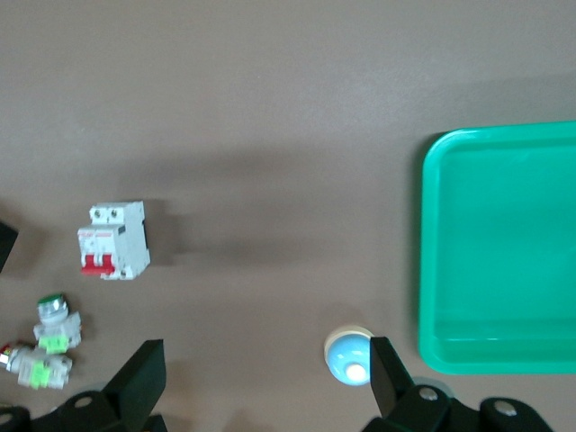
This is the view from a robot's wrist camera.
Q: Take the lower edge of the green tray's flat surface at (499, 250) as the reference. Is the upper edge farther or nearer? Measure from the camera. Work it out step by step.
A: Normal (right, down, forward): (-0.07, 0.23, -0.97)
Result: nearer
